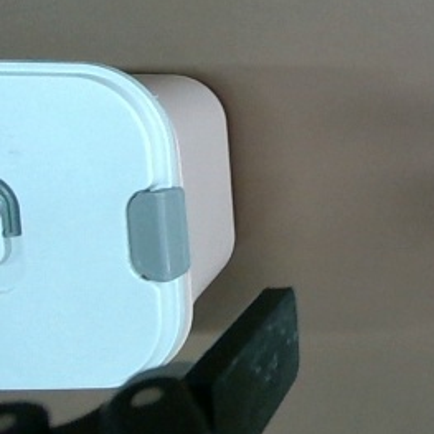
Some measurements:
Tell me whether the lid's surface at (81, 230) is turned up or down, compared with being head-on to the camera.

Down.

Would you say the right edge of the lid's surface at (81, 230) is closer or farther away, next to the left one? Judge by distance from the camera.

Closer.

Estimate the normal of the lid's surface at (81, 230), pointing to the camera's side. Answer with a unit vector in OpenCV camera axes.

x=-0.44, y=0.32, z=-0.84

